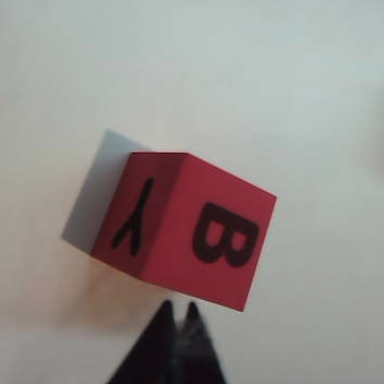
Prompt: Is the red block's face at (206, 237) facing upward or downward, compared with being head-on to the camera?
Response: down

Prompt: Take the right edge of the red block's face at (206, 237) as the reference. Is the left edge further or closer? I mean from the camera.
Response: closer

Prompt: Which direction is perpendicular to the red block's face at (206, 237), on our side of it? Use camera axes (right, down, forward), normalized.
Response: x=0.52, y=0.07, z=-0.85

